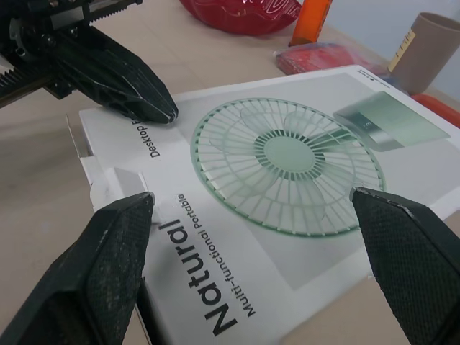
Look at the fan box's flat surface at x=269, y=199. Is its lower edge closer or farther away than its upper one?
closer

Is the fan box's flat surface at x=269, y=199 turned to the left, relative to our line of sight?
no

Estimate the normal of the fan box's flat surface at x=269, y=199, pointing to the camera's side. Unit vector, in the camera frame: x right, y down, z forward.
x=0.16, y=-0.68, z=-0.72

